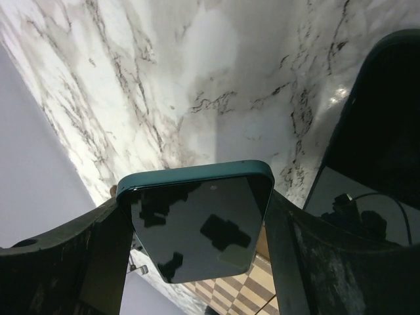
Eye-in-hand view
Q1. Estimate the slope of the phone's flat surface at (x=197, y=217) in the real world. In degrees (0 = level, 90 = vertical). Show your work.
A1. Normal (right, down, forward): (0.11, 0.70, -0.71)
Up: (-0.56, 0.61, -0.56)
Result: 41°.

